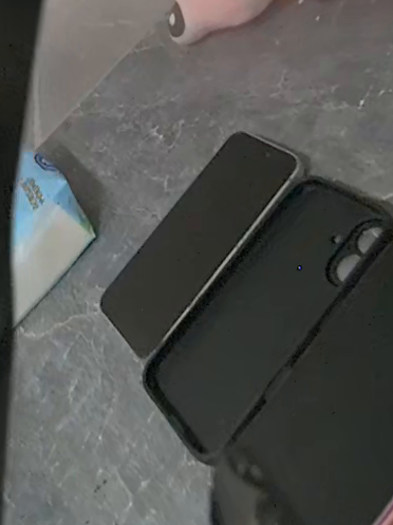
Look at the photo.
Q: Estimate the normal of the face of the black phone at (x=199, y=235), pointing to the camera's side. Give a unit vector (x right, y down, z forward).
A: (-0.55, -0.52, -0.66)
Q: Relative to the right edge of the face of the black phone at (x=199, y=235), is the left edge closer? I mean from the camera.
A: No
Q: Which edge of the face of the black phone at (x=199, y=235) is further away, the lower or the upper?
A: Upper
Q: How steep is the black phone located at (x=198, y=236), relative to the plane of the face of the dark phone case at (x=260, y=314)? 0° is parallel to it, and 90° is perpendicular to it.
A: 1°
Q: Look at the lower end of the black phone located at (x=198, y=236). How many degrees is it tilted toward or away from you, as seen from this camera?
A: Toward by 4°
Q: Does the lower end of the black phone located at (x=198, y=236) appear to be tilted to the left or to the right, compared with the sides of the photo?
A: Left
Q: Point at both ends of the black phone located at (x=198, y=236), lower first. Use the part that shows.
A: (x=118, y=336) and (x=276, y=138)
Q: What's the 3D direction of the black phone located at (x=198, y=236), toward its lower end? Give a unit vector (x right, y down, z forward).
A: (-0.65, 0.75, -0.05)
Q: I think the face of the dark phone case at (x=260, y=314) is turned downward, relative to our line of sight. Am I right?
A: No
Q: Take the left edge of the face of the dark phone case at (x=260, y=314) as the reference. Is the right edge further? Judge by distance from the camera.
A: No
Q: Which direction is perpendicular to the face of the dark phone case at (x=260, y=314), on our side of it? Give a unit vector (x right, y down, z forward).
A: (-0.53, -0.53, -0.66)
